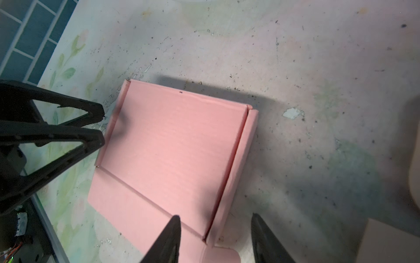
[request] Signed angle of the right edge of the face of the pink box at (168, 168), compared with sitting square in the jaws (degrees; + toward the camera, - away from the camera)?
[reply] 22
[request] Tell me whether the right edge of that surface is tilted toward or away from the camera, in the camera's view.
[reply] toward
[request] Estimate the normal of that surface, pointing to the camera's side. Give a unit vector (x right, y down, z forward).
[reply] x=-0.39, y=-0.22, z=-0.89
